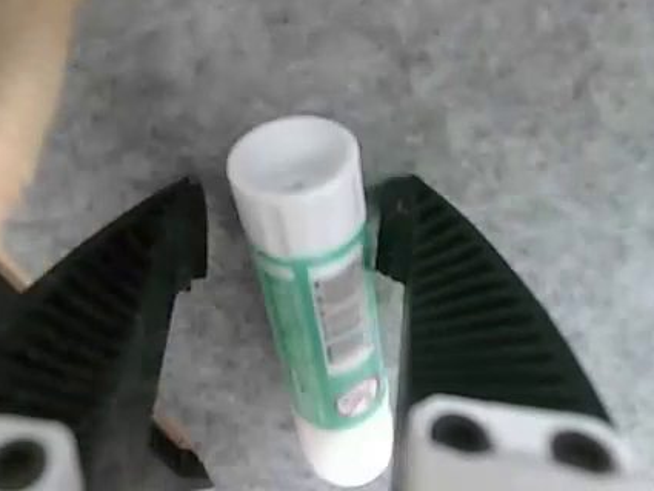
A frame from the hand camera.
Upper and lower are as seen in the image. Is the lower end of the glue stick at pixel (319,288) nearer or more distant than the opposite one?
more distant
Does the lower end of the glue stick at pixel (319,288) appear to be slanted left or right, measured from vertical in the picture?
right
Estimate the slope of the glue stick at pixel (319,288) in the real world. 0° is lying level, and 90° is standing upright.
3 degrees
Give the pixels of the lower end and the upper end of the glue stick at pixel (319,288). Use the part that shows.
(354,486) and (289,117)
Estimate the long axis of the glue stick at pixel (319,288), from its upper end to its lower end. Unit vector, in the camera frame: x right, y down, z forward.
x=0.11, y=0.73, z=0.68
